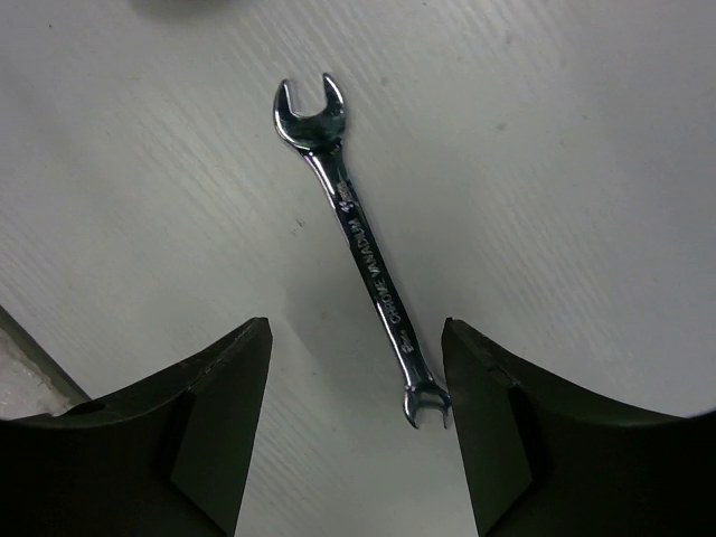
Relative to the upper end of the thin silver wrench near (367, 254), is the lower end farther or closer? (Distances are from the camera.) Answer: farther
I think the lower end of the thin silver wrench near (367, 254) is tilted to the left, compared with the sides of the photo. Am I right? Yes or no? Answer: no
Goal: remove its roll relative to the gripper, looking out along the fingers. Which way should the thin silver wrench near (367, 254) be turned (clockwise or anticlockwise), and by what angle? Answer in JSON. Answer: {"turn": "clockwise", "degrees": 26}
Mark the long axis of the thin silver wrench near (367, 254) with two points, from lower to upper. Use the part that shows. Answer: (439, 430) and (293, 75)
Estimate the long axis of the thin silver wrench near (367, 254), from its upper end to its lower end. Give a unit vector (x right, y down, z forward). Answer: (0.38, 0.90, 0.21)
